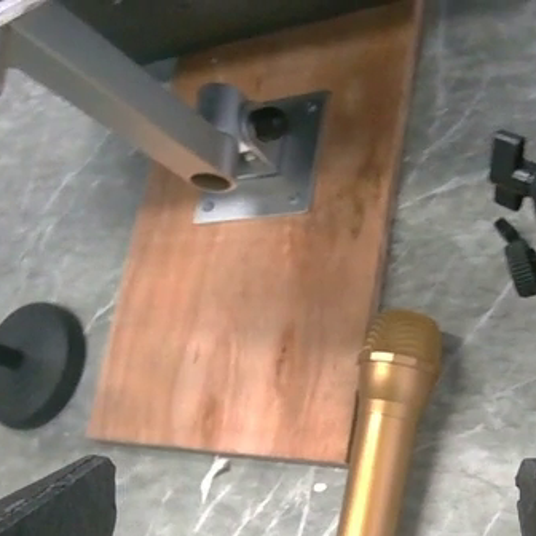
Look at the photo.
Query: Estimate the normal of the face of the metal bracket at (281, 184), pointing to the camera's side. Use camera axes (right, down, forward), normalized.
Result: [-0.51, -0.40, -0.76]
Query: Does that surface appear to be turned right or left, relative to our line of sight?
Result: Left.
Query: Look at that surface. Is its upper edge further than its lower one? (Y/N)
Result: Y
